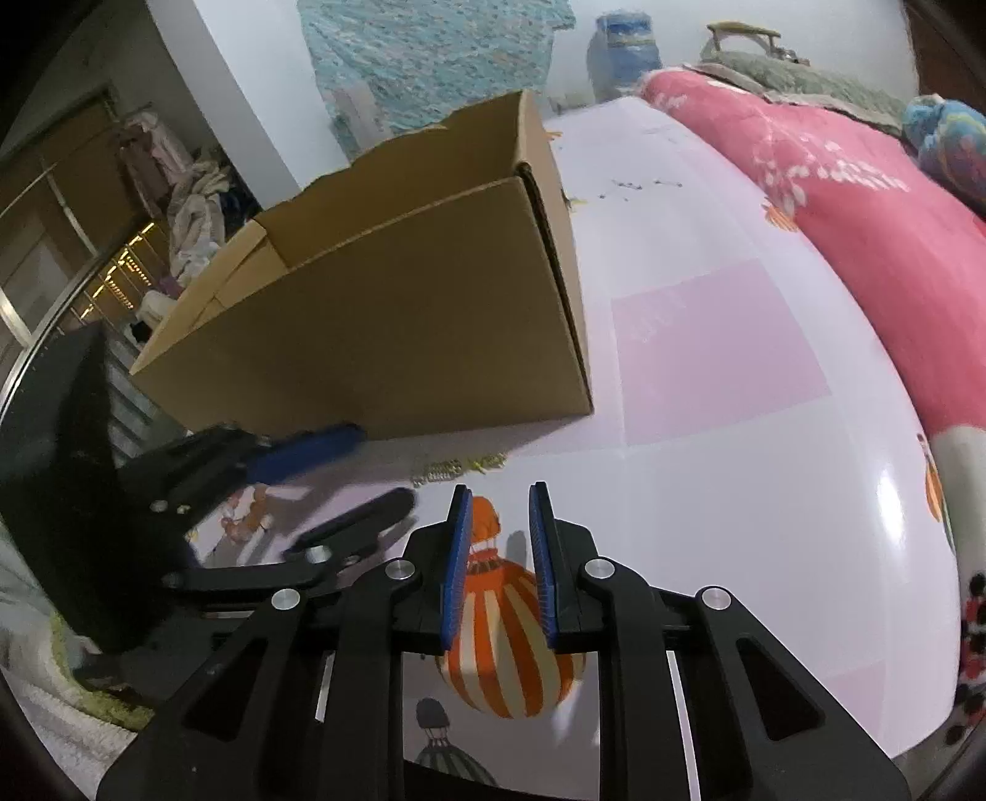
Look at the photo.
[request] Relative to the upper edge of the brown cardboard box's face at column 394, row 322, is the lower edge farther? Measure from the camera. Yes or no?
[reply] Yes.
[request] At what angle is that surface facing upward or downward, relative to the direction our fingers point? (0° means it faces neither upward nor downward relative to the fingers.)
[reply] 41° down.
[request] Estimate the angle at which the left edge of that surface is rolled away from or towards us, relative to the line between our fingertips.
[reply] 3° away.
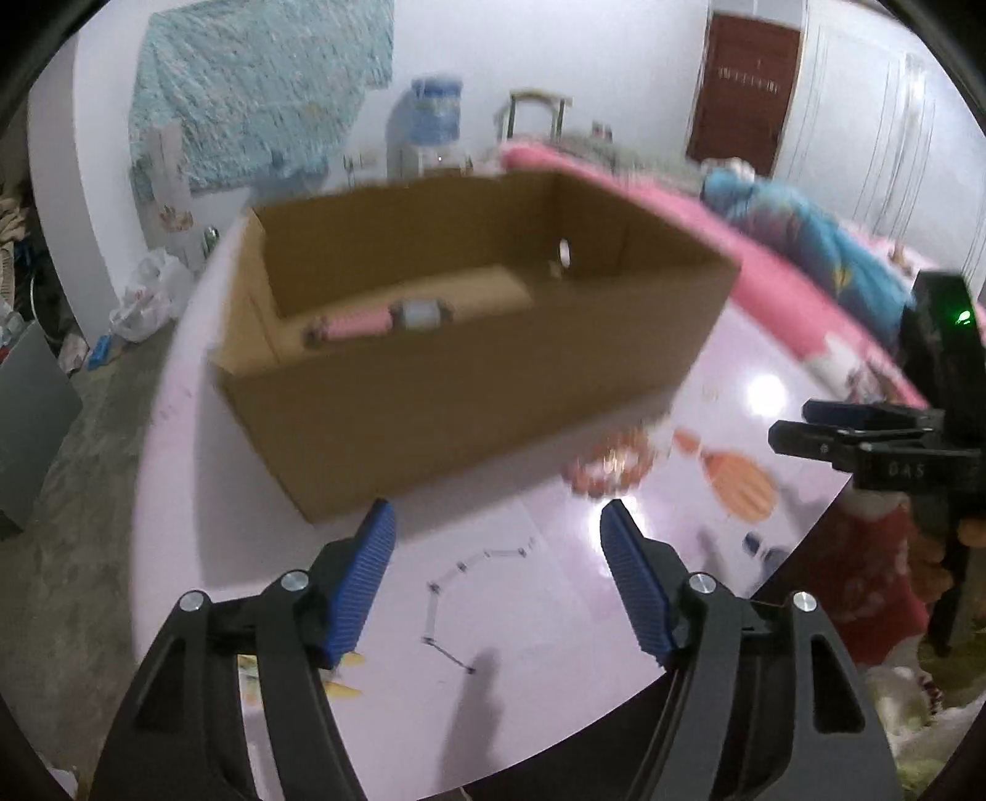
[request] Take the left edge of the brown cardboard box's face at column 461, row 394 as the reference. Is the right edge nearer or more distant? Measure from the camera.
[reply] More distant.
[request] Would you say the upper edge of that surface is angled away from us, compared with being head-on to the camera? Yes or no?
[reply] No.
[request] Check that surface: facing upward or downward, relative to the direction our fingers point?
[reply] Down.
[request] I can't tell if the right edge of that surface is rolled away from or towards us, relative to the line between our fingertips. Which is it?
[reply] Away.
